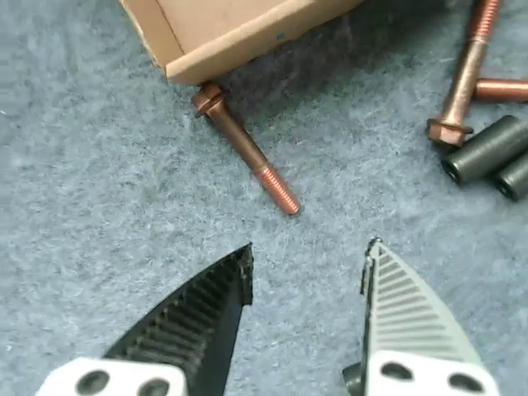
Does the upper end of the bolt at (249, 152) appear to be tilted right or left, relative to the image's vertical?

left

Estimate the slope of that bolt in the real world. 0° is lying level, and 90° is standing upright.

5 degrees

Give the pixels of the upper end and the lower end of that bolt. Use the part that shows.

(200, 88) and (296, 213)

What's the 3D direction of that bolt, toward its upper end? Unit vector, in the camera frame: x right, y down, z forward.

[-0.60, -0.77, -0.22]

